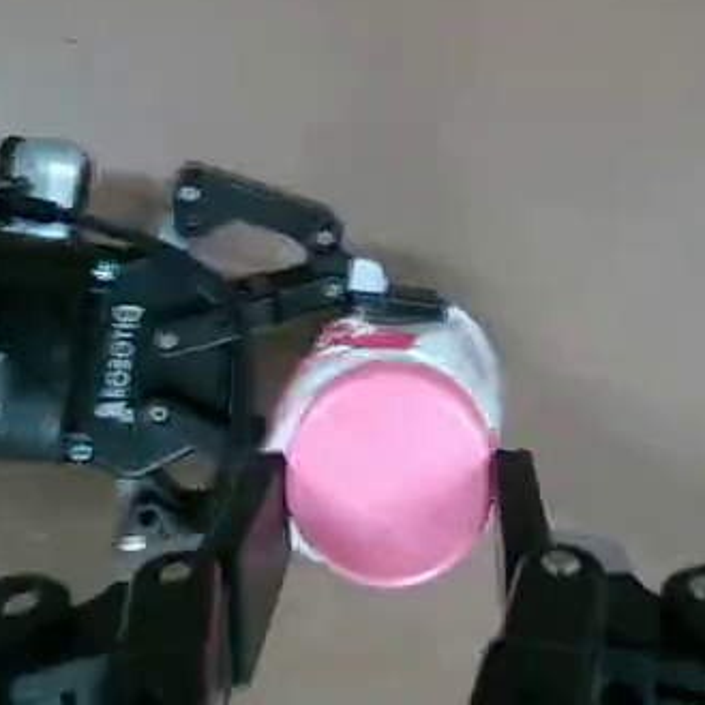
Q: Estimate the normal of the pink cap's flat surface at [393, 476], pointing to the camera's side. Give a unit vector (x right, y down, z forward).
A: x=-0.10, y=0.24, z=-0.96
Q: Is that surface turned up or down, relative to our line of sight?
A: down
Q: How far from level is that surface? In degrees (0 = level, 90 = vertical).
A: 12°
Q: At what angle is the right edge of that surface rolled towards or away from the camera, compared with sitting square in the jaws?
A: 0°
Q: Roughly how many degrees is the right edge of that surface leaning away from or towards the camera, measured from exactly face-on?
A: 3° towards the camera
